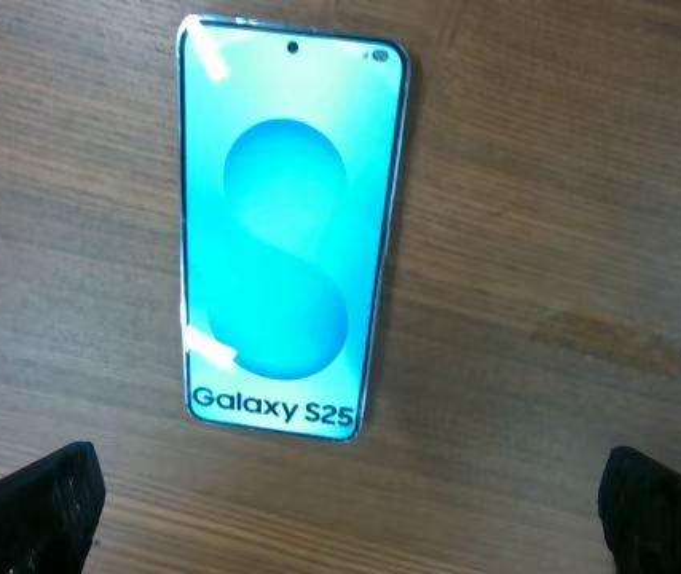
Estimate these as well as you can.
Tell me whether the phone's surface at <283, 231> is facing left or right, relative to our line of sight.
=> Left
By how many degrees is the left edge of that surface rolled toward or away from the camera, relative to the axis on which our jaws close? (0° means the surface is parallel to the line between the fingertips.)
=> Away by 4 deg
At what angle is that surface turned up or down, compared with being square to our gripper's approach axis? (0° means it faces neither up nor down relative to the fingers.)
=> Up by 5 deg
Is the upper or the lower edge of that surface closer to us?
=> Upper
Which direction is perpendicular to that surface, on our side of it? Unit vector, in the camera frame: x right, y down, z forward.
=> [-0.10, 0.36, -0.93]
